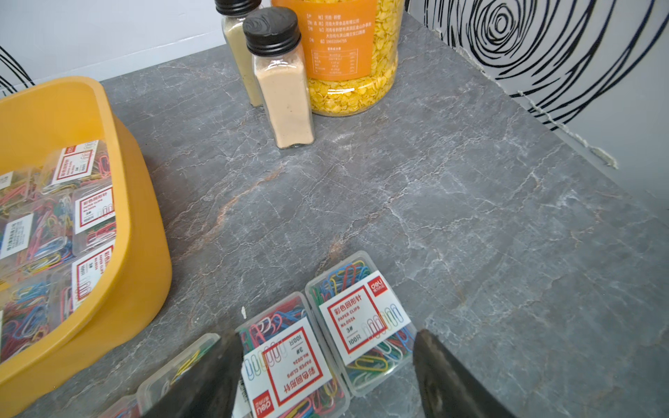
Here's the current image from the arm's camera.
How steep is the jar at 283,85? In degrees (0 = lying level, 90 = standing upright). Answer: 87 degrees.
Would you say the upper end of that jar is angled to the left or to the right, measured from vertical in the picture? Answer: Left.
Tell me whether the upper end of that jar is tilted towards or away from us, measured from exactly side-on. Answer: Towards.
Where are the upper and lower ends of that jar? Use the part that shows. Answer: 264,8 and 298,146
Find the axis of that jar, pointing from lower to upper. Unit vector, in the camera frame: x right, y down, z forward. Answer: [-0.07, -0.54, -0.84]
